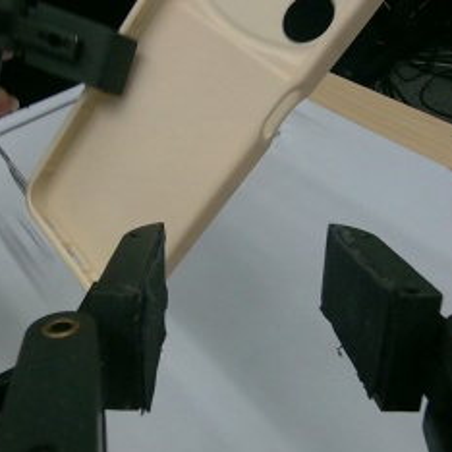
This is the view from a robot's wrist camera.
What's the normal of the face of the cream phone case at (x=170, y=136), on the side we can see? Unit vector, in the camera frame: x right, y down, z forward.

x=-0.45, y=-0.10, z=-0.89

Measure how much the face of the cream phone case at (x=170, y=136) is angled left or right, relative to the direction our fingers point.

left by 31°

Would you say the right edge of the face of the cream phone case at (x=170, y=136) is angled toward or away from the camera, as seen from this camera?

toward

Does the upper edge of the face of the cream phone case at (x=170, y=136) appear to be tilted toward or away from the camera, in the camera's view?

away

